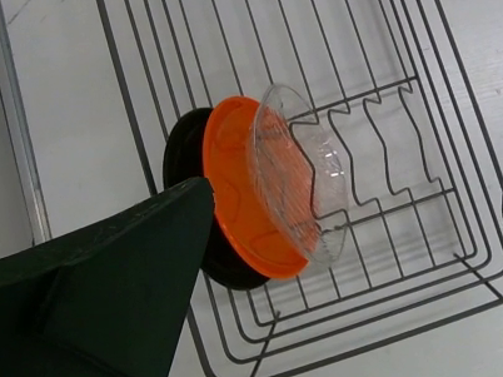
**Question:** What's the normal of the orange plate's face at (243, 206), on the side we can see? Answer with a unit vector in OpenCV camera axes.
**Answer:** x=0.76, y=-0.28, z=-0.58

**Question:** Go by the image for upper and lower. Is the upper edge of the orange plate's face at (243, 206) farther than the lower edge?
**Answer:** yes

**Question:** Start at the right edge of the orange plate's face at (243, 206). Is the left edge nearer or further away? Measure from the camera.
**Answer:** nearer

